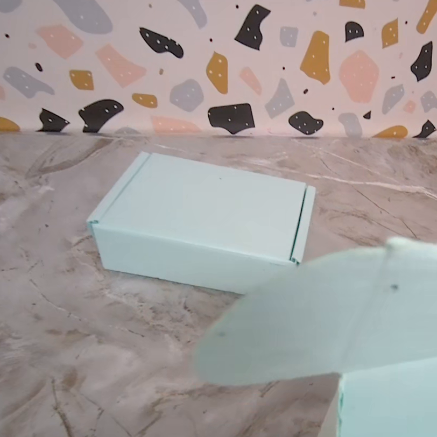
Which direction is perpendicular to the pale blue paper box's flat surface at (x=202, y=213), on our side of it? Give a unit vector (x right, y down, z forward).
x=-0.03, y=-0.78, z=-0.63
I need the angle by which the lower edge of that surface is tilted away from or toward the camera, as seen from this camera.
Toward by 52°.
